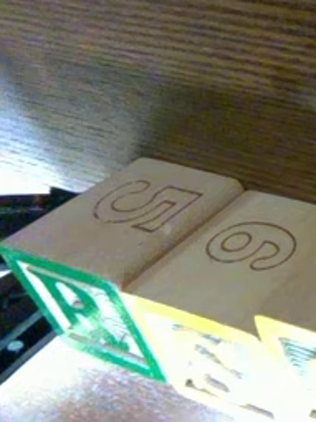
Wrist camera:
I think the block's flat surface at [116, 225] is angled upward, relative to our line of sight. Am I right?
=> Yes.
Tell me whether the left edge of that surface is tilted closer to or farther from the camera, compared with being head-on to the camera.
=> Farther from the camera.
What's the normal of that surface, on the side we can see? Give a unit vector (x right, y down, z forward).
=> (-0.42, -0.71, -0.57)
